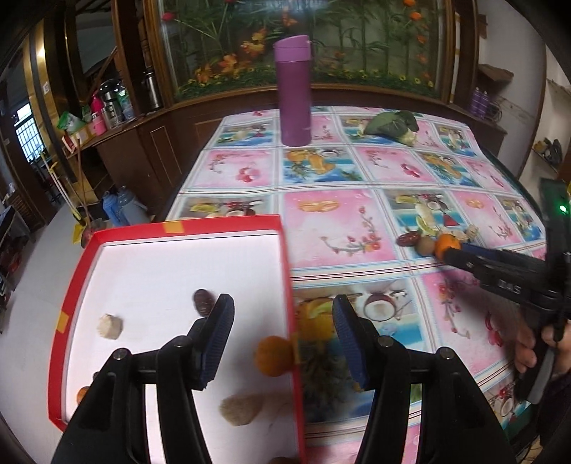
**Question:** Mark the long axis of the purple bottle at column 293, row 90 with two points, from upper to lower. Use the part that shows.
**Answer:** column 289, row 35 and column 296, row 146

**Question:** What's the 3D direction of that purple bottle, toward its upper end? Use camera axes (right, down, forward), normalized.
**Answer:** [-0.06, -0.67, -0.74]

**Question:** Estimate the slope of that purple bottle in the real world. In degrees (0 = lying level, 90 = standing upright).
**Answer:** 89°

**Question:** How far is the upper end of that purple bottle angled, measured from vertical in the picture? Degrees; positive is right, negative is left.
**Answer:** -4

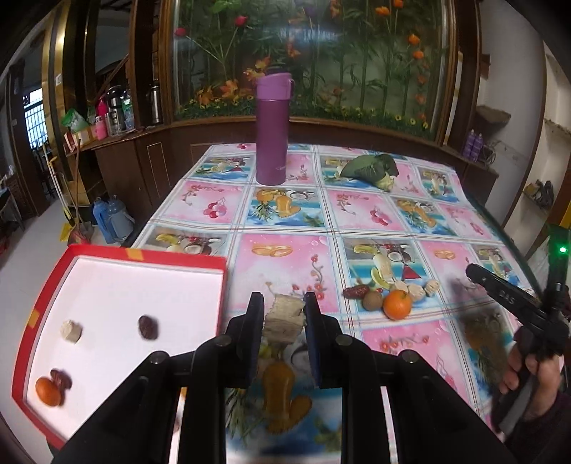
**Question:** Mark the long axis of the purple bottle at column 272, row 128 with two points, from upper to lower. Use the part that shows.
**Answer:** column 274, row 72 and column 271, row 185

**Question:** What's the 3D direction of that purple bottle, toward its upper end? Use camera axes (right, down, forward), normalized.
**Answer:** [0.05, -0.76, -0.65]

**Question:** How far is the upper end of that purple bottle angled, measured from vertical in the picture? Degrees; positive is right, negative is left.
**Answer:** 2

